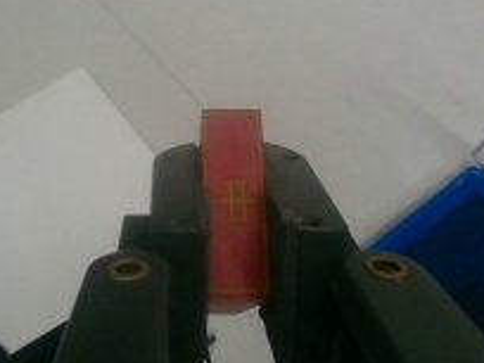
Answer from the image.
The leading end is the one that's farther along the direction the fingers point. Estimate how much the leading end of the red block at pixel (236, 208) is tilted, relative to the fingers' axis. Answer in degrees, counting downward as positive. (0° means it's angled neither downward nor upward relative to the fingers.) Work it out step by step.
Ends: upper (229, 109); lower (243, 311)
Axis, lower to upper (right, down, forward): [-0.07, -0.93, 0.35]
Fingers: [-0.12, -0.35, 0.93]
Result: -48
